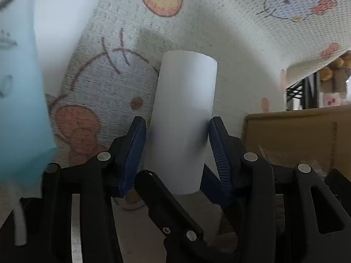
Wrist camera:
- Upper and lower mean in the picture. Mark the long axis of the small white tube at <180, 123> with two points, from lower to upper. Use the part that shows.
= <172, 194> and <189, 51>
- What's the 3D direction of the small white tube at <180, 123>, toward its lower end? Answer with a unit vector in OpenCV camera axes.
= x=-0.12, y=0.98, z=0.17
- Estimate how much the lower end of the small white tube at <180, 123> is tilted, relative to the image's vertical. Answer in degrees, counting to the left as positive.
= 7
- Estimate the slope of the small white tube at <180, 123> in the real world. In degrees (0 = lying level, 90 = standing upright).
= 5°.
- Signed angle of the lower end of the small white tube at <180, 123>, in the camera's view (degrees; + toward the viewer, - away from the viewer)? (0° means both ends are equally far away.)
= -8
